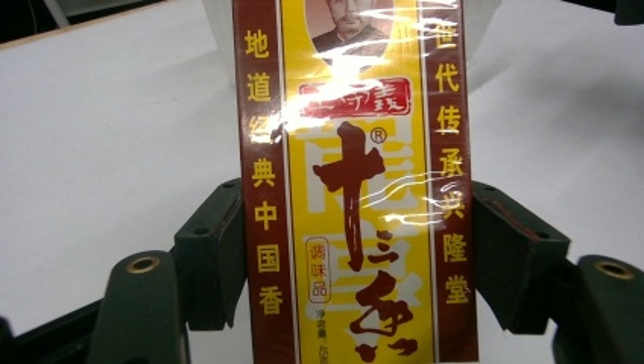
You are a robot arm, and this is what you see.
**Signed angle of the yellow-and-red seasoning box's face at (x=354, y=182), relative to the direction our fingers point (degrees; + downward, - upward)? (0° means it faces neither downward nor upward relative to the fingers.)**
-18

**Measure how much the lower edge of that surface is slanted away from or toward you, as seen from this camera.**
0 deg

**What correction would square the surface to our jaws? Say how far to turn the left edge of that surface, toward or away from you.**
turn it away from me by 1 deg

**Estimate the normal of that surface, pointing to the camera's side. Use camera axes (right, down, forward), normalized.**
(0.01, -0.01, -1.00)

